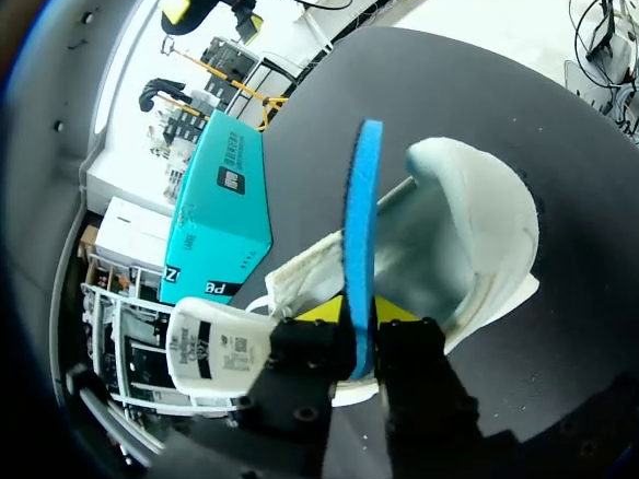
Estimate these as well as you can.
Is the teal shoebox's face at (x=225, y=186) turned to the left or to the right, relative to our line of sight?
To the right.

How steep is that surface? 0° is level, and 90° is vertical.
90°.

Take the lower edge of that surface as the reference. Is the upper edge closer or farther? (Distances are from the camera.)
Farther.

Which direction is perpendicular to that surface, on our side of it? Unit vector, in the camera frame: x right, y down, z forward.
[0.61, -0.59, -0.53]

